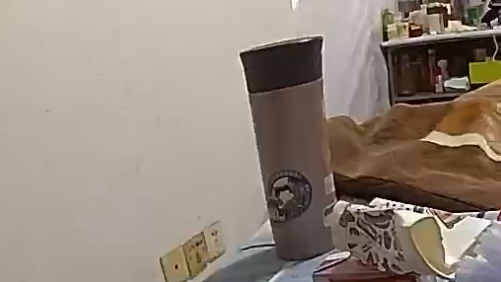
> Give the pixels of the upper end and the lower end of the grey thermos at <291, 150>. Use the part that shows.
<282, 41> and <306, 259>
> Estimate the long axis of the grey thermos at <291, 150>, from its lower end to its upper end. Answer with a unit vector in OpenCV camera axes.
x=-0.17, y=-0.98, z=-0.13
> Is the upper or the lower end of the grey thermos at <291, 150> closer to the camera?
upper
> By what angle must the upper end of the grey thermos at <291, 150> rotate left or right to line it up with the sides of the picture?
turn it right by 6 degrees
